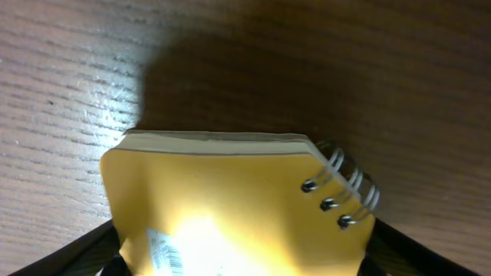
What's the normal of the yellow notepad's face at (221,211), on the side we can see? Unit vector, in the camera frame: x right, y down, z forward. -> x=-0.01, y=0.30, z=-0.95
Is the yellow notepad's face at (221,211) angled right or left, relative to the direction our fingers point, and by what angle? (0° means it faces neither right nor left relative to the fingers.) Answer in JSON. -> {"direction": "left", "degrees": 1}
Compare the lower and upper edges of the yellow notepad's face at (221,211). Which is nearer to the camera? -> Upper
